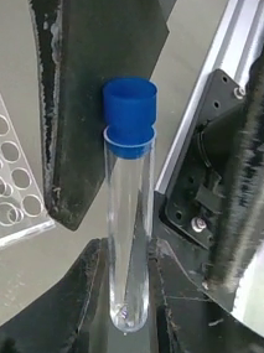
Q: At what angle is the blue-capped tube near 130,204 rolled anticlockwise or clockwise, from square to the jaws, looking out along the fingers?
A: 2 deg clockwise
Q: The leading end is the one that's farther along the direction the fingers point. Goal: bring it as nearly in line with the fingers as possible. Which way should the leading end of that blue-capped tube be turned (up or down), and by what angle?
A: Turn it 74 deg down
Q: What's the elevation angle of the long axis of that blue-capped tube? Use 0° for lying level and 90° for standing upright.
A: 42 deg
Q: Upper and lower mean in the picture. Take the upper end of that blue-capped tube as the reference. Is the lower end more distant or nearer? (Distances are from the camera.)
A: More distant
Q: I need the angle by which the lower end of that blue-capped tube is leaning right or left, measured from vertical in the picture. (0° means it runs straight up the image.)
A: 1 deg left
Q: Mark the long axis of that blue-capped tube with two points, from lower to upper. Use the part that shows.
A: 127,331 and 132,78
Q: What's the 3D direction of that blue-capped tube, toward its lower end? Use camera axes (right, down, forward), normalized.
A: [-0.02, 0.84, 0.54]
